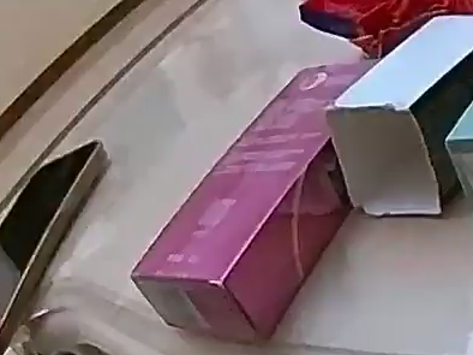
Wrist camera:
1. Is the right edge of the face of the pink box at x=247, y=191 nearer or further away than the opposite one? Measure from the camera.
Nearer
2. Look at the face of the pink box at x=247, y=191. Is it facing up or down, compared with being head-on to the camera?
Up
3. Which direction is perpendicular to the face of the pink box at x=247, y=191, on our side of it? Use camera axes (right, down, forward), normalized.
[-0.49, -0.77, -0.41]
